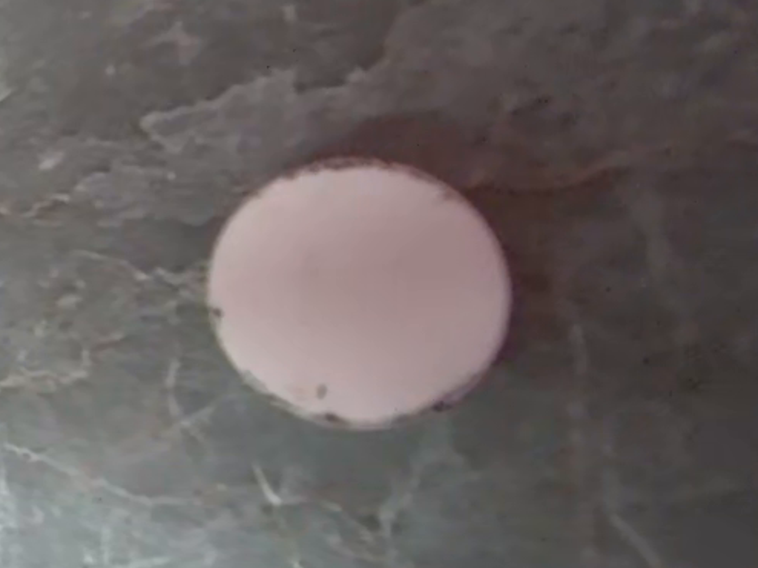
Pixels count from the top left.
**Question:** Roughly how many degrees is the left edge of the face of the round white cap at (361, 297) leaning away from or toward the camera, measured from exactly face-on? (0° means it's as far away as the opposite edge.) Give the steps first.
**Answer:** Normal (right, down, forward): (-0.02, 0.00, -1.00)
Result: away by 2°

